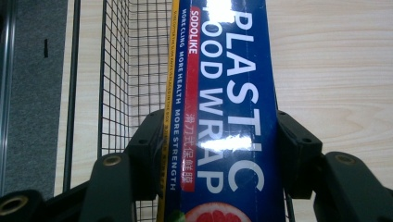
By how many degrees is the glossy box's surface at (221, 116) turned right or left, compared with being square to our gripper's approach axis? 8° right.
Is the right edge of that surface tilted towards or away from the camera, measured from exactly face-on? Away from the camera.
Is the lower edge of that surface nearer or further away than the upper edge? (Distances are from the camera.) Nearer.
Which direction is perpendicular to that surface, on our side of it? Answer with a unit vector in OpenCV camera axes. [0.11, -0.30, -0.95]
